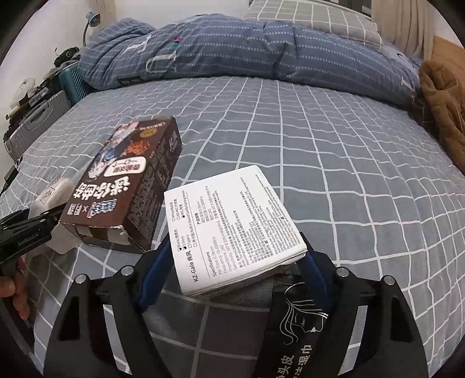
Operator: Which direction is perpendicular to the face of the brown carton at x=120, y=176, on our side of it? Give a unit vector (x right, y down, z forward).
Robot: [-0.06, -0.65, -0.75]
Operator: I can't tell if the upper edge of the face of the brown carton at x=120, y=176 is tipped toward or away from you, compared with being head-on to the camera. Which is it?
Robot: away from me
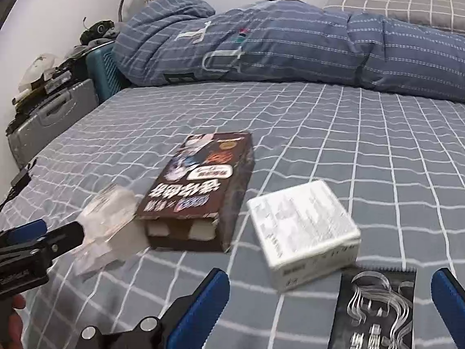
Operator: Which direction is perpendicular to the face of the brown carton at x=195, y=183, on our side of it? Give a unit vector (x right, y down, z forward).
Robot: [-0.22, -0.81, -0.54]
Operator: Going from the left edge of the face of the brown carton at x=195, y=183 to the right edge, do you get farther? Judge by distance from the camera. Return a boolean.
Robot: false
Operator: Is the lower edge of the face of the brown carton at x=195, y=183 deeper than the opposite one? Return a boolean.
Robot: false
